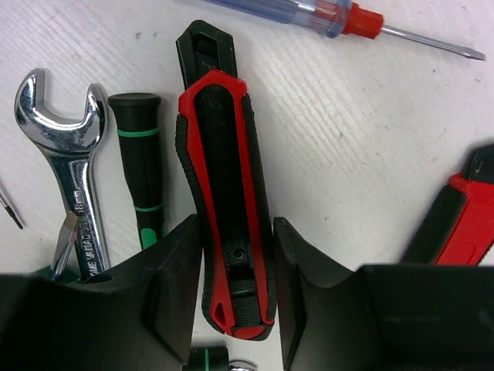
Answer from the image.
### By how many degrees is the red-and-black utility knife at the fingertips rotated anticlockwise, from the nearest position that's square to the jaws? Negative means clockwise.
8

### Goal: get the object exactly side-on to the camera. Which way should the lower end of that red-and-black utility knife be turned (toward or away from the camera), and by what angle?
Turn it toward the camera by 21°.

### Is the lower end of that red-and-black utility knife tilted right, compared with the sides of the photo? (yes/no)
Yes.

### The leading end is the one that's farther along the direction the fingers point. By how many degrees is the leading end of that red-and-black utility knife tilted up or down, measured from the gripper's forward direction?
Up by 57°.

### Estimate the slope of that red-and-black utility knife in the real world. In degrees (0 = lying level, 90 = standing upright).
7°.

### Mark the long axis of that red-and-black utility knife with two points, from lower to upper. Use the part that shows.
(250, 342) and (201, 20)

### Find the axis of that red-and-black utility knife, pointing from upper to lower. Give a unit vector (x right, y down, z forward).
[0.12, 0.95, 0.29]

